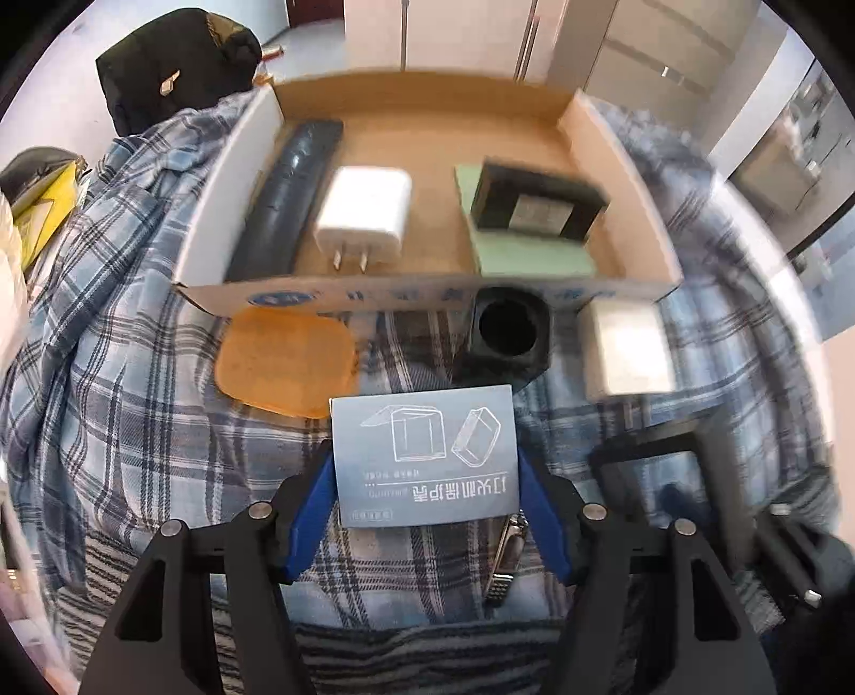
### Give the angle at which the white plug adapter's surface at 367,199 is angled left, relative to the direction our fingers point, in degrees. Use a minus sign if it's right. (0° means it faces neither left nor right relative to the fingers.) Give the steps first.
Normal (right, down, forward): [0.08, -0.31, -0.95]
Fingers: [-0.01, -0.22, 0.97]
Result: -4

